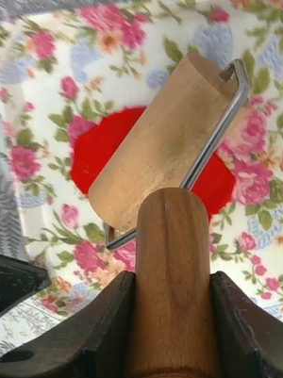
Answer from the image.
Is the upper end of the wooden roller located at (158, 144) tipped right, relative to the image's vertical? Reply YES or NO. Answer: YES
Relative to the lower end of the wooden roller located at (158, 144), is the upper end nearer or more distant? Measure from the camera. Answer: Nearer.
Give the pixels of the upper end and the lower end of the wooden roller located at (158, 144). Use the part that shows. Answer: (221, 68) and (99, 216)
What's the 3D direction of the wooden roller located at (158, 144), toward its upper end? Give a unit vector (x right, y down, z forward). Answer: (0.57, -0.66, -0.48)
